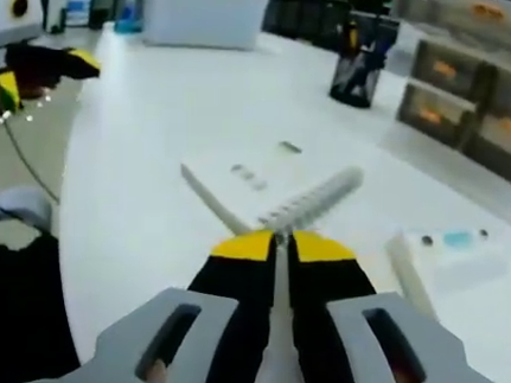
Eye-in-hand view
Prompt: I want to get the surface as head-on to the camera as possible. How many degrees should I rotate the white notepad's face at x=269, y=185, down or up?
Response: turn it 53° down

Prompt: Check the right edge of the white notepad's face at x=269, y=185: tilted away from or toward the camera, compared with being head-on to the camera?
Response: away from the camera

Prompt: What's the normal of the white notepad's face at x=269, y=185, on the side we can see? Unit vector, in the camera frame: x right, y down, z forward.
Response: [0.10, -0.77, -0.63]

